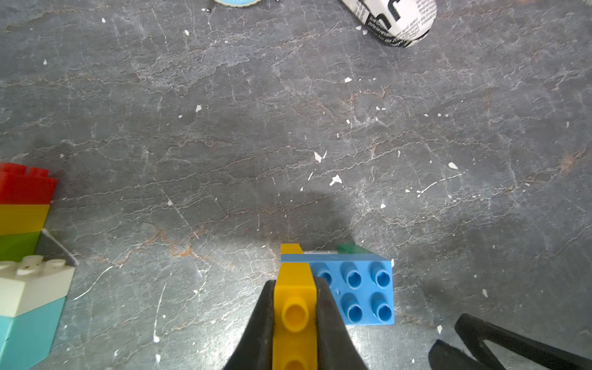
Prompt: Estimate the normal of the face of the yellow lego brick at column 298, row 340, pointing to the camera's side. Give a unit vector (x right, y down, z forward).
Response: (0.09, -0.20, -0.98)

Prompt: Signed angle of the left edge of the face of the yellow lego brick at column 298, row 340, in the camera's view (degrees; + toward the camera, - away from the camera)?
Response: 6

